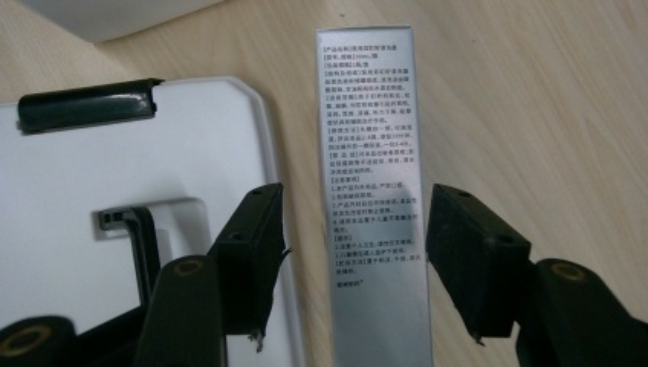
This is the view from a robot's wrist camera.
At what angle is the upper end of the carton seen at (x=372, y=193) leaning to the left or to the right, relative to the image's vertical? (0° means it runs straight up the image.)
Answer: to the left by 2 degrees
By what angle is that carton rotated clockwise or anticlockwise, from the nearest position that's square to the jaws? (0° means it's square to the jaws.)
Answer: anticlockwise by 2 degrees
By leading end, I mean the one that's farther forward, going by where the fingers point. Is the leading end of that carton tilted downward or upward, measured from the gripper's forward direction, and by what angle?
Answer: upward by 71 degrees
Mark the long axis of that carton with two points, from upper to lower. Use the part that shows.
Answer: (x=366, y=25) and (x=376, y=366)
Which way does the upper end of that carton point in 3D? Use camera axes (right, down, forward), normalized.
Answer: x=-0.03, y=-1.00, z=0.02
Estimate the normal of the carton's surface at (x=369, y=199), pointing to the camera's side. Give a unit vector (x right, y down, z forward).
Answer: x=0.05, y=-0.02, z=-1.00
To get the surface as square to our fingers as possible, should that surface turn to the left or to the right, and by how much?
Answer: turn it to the left by 3 degrees
